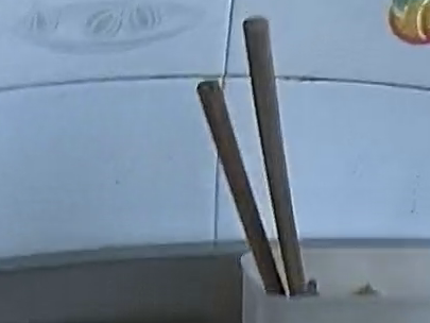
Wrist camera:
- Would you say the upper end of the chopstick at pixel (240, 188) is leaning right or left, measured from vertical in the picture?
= Left.
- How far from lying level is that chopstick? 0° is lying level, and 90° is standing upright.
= 65°.
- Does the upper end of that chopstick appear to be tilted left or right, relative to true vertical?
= Left.
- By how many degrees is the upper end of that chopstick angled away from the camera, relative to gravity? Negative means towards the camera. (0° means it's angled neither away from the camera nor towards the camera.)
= -18
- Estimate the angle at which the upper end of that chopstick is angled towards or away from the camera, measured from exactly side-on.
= Towards the camera by 30°.
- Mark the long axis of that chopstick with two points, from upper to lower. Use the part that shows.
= (206, 80) and (276, 297)
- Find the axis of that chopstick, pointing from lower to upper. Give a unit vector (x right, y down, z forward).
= x=-0.30, y=-0.85, z=-0.44
